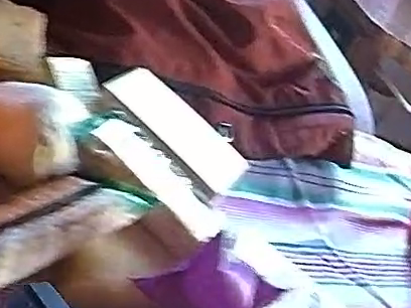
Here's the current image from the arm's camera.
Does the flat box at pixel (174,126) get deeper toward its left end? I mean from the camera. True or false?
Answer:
true
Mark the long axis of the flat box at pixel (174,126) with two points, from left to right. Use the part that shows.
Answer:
(111,71) and (234,184)
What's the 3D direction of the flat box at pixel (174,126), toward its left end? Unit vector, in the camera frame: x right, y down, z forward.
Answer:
[-0.76, -0.65, 0.07]
